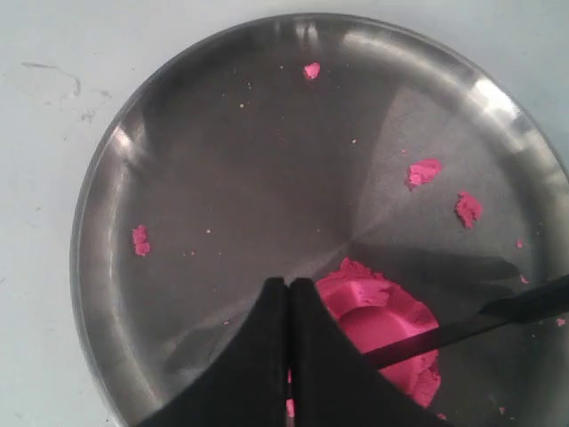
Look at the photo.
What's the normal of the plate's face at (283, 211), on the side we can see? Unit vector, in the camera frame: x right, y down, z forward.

x=0.16, y=-0.25, z=-0.95

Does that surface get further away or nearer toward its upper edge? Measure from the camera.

Further away

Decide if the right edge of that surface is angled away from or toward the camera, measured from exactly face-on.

Away

